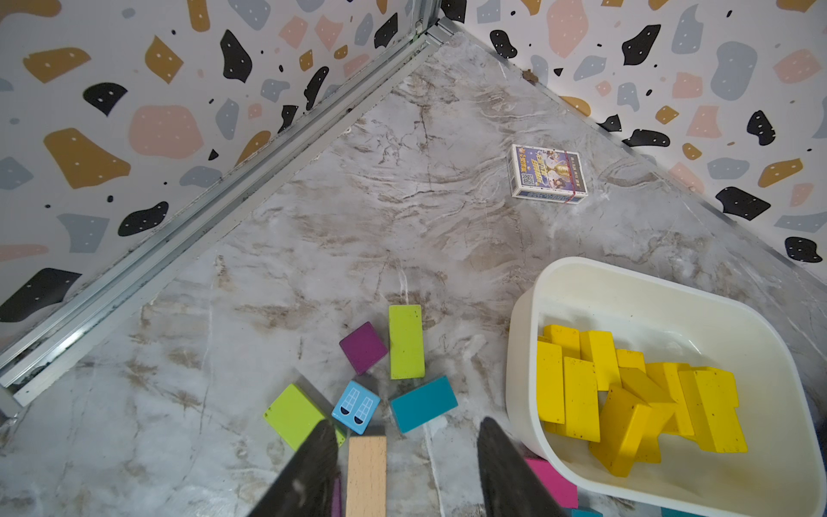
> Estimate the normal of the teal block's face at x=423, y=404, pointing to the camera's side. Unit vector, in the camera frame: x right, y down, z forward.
[0.17, -0.34, -0.92]
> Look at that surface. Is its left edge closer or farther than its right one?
closer
